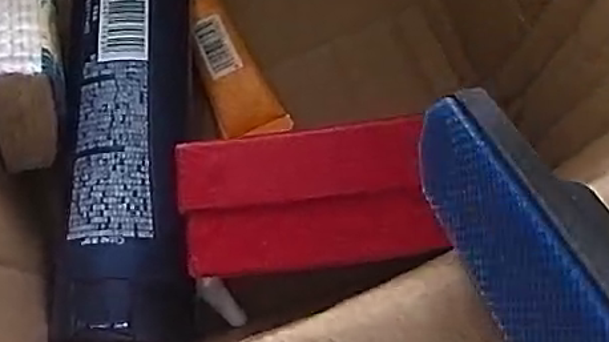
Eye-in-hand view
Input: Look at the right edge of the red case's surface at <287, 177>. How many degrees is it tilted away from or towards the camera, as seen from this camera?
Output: Towards the camera by 3°
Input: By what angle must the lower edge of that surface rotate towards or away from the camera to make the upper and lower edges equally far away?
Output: Turn it towards the camera by 3°
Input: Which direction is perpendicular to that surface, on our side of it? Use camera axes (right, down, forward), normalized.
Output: (-0.03, 0.05, -1.00)
